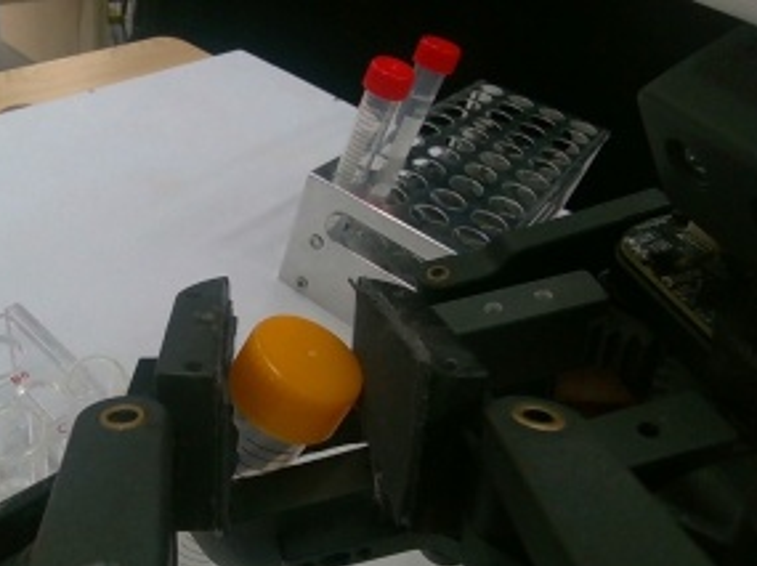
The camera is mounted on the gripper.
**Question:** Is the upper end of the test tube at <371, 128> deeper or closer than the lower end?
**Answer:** Closer.

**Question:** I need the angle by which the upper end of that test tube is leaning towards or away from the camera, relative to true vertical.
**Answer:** Towards by 8°.

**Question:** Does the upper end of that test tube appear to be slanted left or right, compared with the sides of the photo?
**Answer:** Right.

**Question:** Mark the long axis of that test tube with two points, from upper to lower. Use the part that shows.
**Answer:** <394, 57> and <349, 192>

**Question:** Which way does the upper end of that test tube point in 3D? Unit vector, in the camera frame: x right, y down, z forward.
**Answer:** [0.29, -0.66, -0.70]

